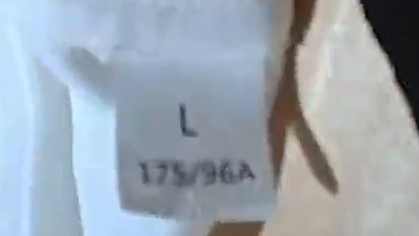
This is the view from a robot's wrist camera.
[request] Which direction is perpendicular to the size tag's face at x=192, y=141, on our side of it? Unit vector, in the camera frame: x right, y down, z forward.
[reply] [0.08, -0.31, -0.95]
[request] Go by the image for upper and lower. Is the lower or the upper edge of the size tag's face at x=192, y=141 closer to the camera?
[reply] the lower edge
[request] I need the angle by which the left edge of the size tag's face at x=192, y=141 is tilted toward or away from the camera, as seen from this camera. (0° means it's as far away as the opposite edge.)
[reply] toward the camera by 4 deg
